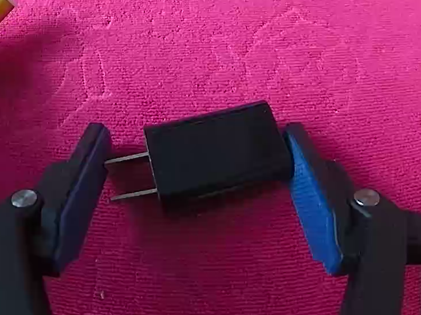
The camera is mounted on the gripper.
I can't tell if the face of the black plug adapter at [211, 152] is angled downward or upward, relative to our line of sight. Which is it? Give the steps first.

Normal (right, down, forward): [0.01, -0.32, -0.95]
Result: up

